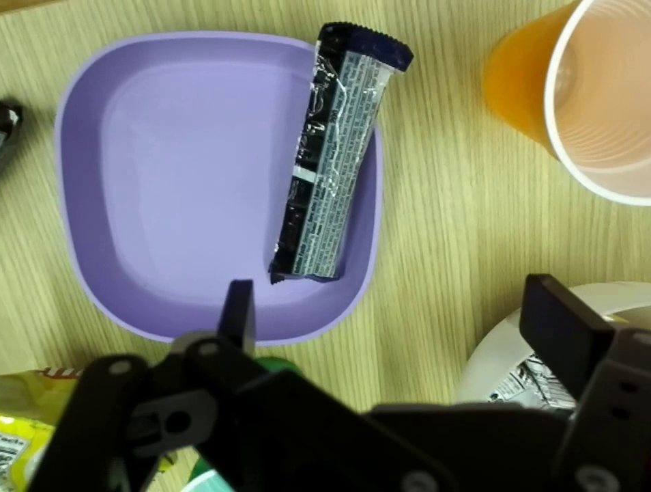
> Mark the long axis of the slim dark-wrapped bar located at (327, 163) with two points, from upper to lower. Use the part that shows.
(358, 25) and (299, 290)
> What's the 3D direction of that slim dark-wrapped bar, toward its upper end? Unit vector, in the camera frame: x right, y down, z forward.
x=0.20, y=-0.84, z=-0.50
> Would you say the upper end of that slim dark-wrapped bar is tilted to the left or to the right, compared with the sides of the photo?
Right
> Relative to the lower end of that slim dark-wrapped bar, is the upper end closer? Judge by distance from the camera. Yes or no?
Yes
